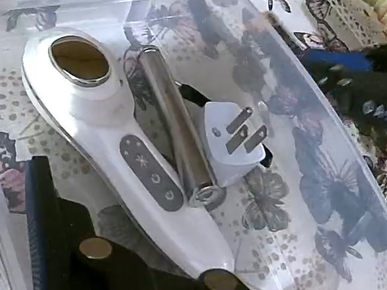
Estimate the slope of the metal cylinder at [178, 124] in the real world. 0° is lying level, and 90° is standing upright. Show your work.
Ends: upper [146, 46]; lower [206, 203]
Axis, lower to upper (right, down, forward): (-0.33, -0.80, 0.50)
Up: (0.48, -0.48, -0.74)
Result: 8°.

